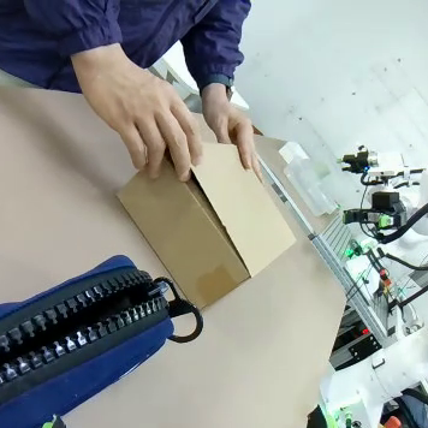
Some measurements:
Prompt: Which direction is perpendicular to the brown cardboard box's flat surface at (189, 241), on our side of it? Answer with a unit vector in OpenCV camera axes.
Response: x=-0.40, y=0.15, z=-0.90

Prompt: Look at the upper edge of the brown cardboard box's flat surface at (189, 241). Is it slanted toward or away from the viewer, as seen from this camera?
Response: toward

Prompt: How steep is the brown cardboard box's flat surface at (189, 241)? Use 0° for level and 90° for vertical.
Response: 87°

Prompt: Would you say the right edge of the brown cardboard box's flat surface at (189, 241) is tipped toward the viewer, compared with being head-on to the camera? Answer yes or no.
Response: yes

